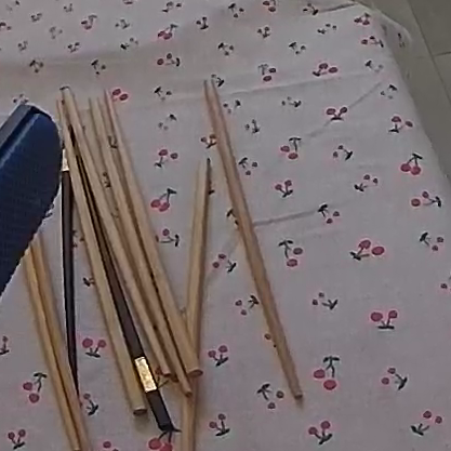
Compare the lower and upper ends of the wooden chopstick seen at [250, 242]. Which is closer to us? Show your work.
Ends: upper [208, 79]; lower [298, 401]
Axis, lower to upper (right, down, forward): x=-0.18, y=-0.79, z=0.58
Result: the lower end
